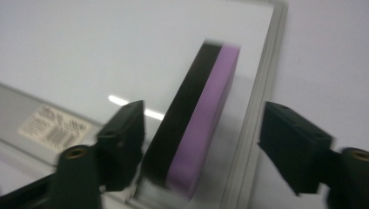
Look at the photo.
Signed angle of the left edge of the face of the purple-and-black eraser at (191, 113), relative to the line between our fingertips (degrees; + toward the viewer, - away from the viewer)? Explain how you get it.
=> Normal (right, down, forward): (-0.04, -0.53, -0.85)
Line between the fingertips: (1.00, 0.01, 0.01)
Result: -3
